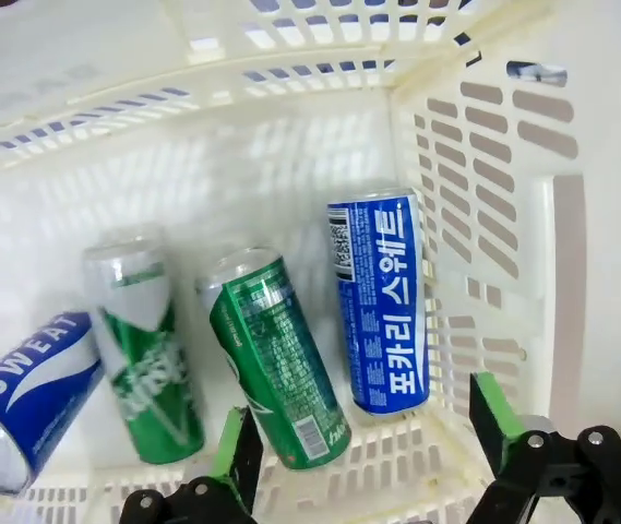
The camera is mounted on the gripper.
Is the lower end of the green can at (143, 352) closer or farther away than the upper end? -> Farther away
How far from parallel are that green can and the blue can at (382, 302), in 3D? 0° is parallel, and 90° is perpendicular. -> 8 deg
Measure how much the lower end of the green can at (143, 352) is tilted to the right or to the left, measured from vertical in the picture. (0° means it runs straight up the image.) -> 13 deg to the right
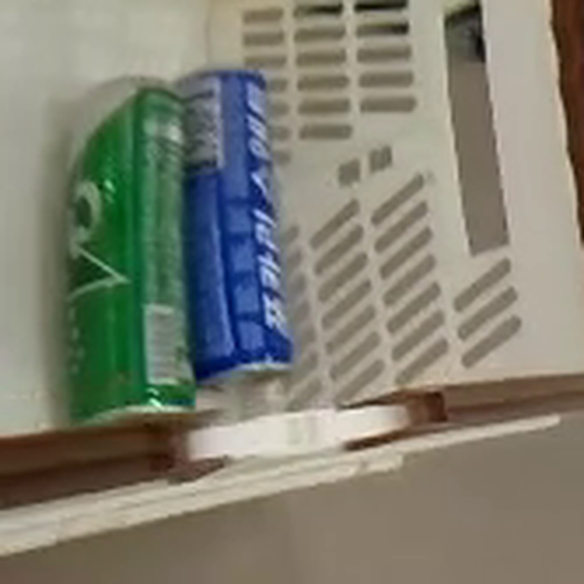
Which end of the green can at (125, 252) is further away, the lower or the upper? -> The upper end
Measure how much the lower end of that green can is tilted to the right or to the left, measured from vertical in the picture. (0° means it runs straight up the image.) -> 1 deg to the left
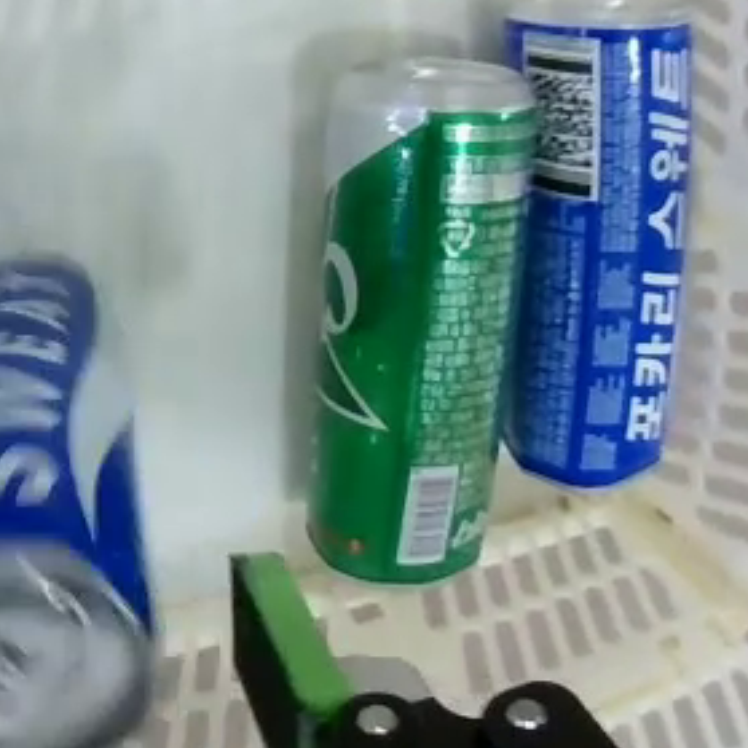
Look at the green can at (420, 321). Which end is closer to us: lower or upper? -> The upper end
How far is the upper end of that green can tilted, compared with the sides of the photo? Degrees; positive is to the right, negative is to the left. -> 4
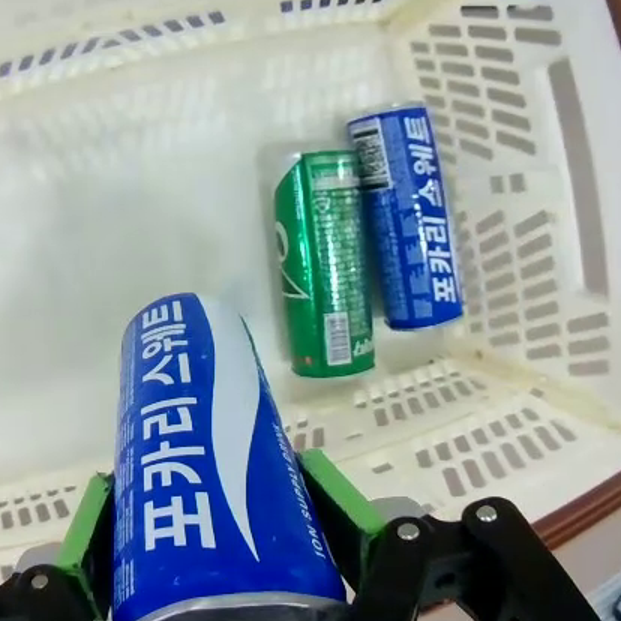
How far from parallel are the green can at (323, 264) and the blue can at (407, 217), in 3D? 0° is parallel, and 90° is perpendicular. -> 6 deg
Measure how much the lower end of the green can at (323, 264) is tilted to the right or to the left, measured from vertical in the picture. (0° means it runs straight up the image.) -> 5 deg to the right
